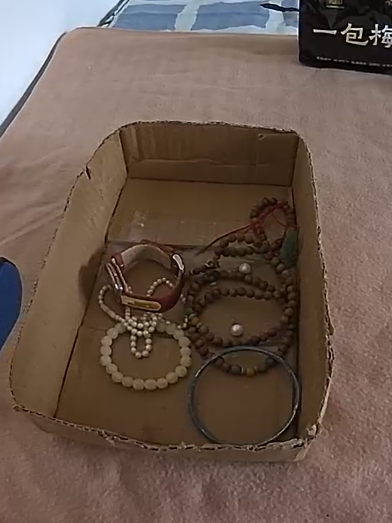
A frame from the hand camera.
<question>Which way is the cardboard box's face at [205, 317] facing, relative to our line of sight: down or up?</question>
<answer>Up.</answer>
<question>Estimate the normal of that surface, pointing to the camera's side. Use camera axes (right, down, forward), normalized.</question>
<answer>[-0.07, -0.60, -0.80]</answer>
